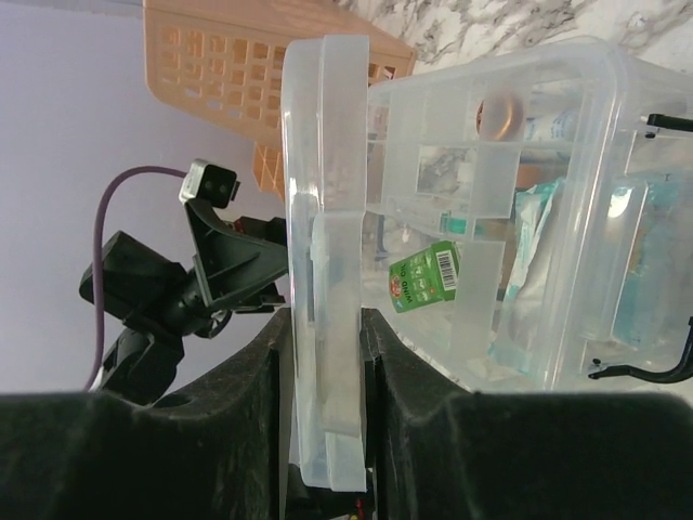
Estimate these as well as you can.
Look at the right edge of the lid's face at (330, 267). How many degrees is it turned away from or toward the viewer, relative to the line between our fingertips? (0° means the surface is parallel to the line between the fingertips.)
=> Toward by 9°.
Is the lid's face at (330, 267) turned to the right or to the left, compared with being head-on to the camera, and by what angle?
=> Left by 10°.
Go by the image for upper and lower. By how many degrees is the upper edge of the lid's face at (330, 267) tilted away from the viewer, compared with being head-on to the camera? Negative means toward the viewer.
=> -12
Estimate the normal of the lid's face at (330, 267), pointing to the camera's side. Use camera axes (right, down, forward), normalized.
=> (-0.14, 0.19, -0.97)
